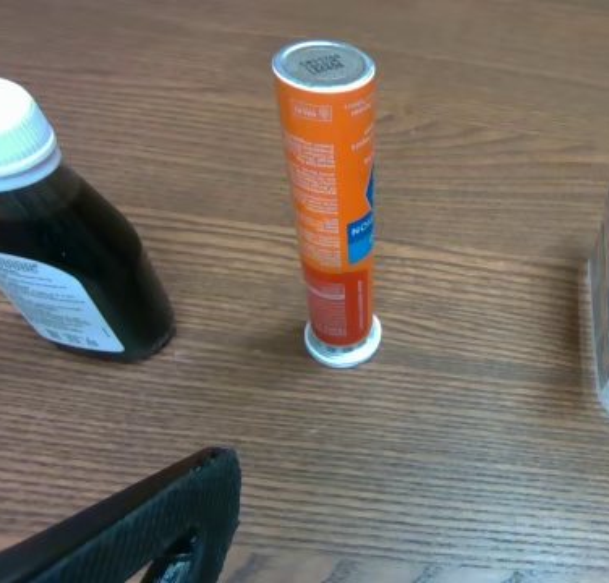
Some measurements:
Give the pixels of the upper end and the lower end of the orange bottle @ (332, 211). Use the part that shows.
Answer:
(319, 40) and (344, 367)
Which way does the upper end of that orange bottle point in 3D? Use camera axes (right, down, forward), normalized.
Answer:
x=-0.09, y=-0.61, z=-0.79
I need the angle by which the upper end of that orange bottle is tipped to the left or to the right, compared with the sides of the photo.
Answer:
4° left
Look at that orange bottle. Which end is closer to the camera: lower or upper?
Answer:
upper
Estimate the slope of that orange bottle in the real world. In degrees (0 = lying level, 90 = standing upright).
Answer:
89°
